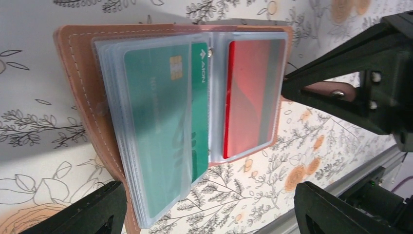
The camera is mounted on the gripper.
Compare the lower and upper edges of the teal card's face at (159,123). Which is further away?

Lower

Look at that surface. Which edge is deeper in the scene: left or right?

Right

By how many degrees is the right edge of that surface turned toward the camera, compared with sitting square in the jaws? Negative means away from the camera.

-48

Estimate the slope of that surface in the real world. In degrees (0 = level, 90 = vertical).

14°

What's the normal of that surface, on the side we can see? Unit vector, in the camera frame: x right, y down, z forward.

[0.73, 0.26, -0.63]

